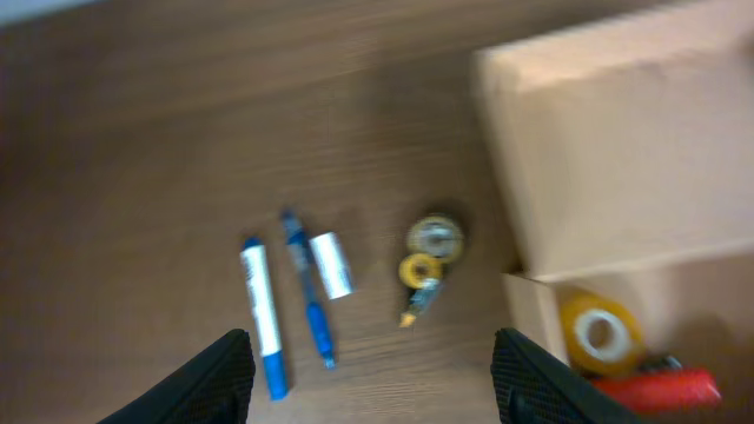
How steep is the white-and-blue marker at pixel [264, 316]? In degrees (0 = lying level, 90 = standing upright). 1 degree.
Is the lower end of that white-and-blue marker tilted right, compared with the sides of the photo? Yes.
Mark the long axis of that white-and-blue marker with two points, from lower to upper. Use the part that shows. [281, 399] and [249, 238]
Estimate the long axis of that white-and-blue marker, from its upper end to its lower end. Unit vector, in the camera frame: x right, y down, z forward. [0.24, 0.96, -0.14]
